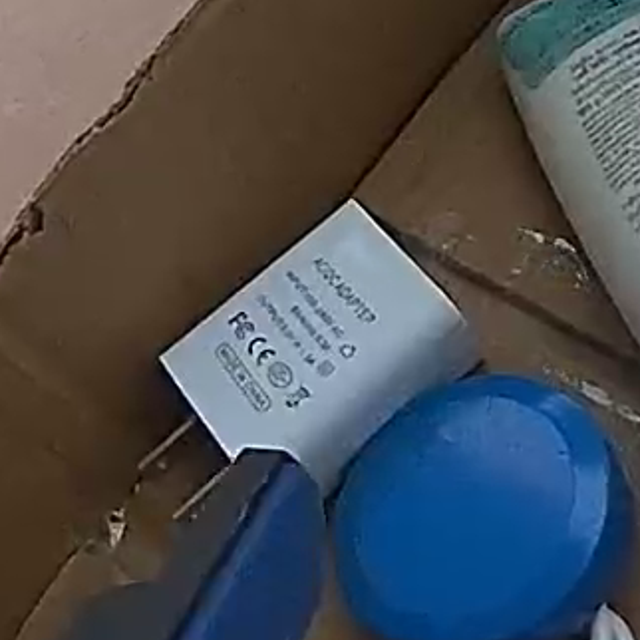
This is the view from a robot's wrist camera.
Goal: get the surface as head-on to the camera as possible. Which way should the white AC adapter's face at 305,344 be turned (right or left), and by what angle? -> Turn it 23 degrees right.
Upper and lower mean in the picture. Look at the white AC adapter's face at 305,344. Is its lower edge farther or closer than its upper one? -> Closer.
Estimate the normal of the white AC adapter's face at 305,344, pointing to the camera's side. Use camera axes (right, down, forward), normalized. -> x=-0.34, y=-0.45, z=-0.82
